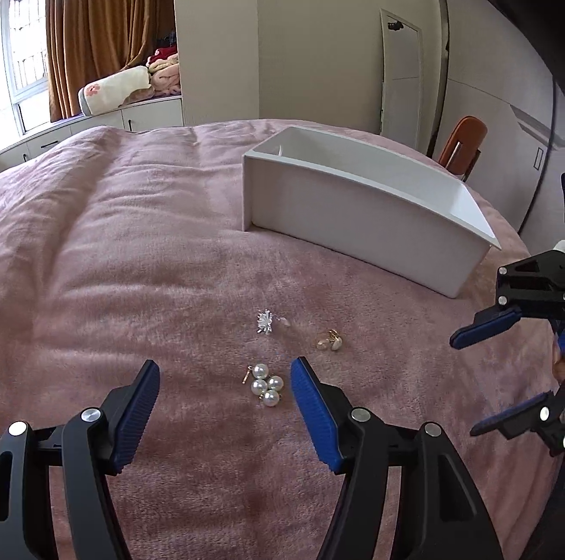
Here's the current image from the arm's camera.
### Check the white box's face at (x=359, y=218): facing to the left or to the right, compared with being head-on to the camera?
Left

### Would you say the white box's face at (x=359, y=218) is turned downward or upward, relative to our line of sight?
Down

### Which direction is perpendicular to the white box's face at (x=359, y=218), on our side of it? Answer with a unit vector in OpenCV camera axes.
[-0.34, 0.73, -0.60]

